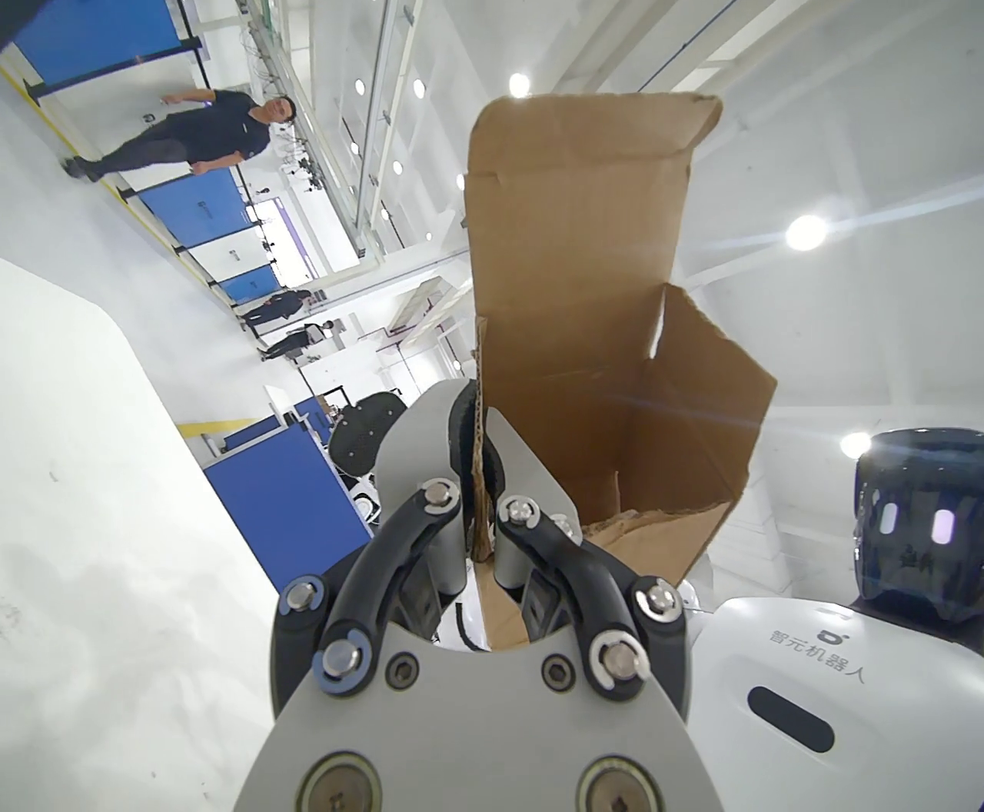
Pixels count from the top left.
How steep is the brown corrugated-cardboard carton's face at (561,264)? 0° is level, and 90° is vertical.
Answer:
67°.
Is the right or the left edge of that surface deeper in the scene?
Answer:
Right.
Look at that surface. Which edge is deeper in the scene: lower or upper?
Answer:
Lower.
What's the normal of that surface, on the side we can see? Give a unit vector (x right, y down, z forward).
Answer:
x=0.19, y=0.63, z=-0.75
